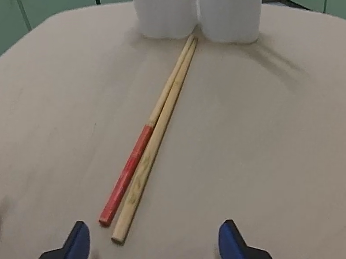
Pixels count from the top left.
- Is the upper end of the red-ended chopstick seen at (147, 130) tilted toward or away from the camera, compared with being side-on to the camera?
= away from the camera
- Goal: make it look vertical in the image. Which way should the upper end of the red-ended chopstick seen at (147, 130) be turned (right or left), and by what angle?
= turn it left by 25°
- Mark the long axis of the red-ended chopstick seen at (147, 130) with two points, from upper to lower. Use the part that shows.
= (192, 35) and (103, 226)
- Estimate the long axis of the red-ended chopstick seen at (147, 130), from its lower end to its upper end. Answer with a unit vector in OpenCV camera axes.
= x=0.26, y=-0.68, z=0.68
